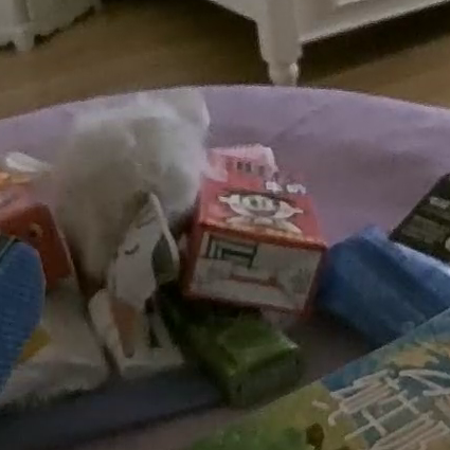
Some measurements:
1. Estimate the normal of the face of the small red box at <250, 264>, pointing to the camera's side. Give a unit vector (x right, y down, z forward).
(0.08, 0.42, -0.91)
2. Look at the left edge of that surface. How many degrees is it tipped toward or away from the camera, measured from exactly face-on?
toward the camera by 7°
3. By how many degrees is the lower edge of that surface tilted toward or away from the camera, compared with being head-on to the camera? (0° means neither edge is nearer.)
away from the camera by 28°
